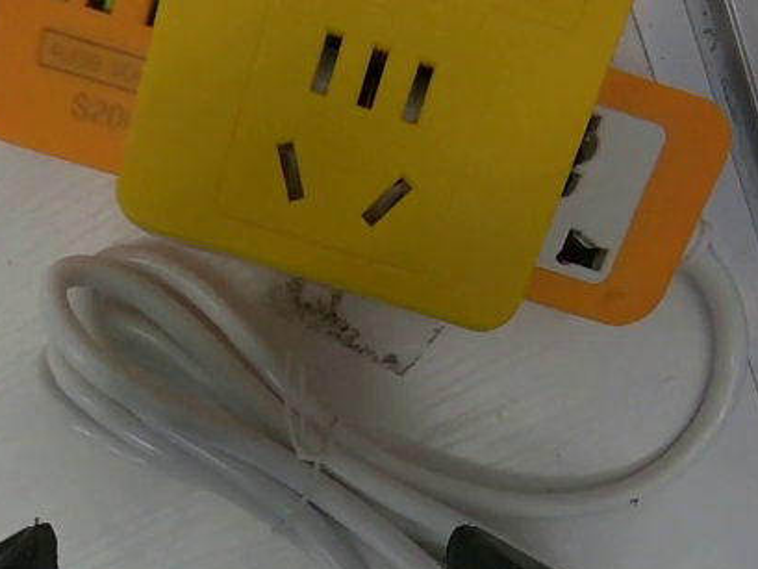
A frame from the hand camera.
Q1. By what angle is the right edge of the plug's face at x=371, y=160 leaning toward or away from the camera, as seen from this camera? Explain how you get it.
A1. Normal (right, down, forward): (0.10, 0.12, -0.99)
Result: away by 5°

